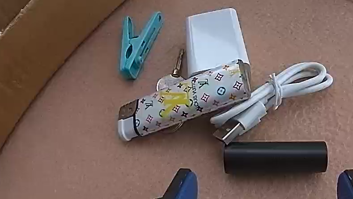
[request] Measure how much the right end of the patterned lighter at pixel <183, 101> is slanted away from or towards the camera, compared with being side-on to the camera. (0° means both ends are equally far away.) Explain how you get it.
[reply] Ends: right <252, 75>; left <116, 128>
Axis, left to right (right, down, forward): x=0.85, y=-0.33, z=-0.42
Result: towards by 25°
